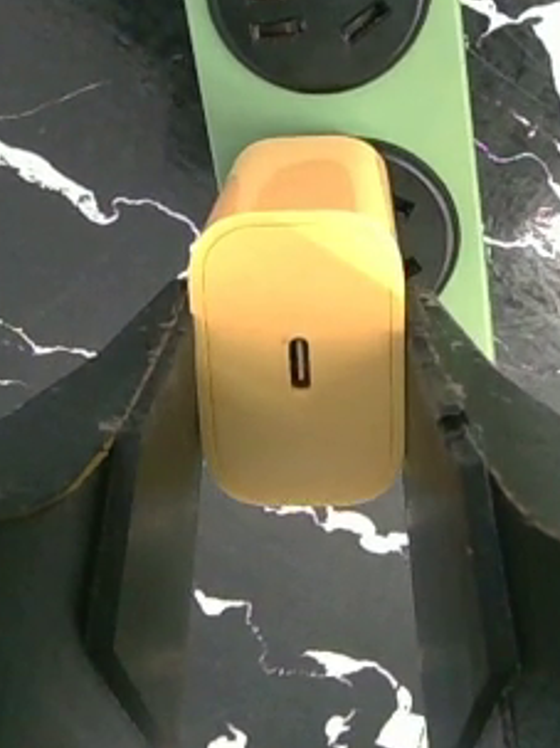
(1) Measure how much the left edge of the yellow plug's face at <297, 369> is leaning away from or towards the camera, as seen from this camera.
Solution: away by 6 degrees
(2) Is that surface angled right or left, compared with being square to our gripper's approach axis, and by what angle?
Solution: left by 5 degrees
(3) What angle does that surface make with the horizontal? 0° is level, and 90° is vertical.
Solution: 1 degree
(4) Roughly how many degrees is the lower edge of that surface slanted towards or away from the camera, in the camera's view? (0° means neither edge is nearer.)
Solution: away by 29 degrees
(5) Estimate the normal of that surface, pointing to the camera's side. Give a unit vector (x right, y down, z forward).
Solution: x=-0.11, y=0.49, z=-0.87
